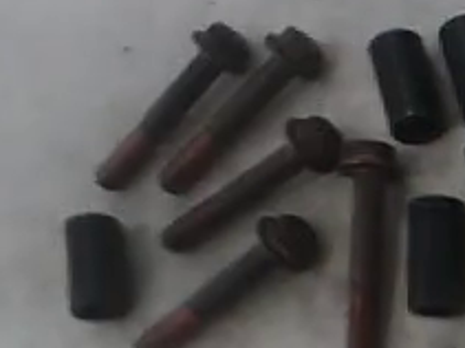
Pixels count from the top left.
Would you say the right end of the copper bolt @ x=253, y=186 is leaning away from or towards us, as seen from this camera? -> towards
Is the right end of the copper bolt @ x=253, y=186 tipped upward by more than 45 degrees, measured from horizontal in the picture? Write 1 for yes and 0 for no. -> 0
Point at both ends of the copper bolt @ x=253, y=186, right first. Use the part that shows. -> x=337, y=129 and x=165, y=246
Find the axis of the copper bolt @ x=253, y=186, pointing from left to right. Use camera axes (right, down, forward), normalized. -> (0.65, -0.50, -0.57)
